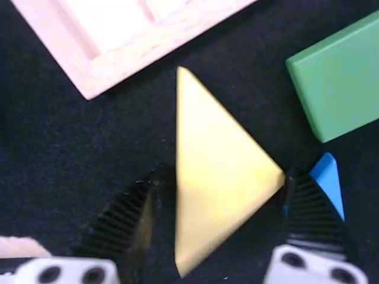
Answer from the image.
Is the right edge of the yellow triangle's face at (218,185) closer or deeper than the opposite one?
deeper
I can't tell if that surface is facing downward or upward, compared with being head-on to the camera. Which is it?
down
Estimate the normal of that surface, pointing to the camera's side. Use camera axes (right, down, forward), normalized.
x=0.07, y=0.35, z=-0.94
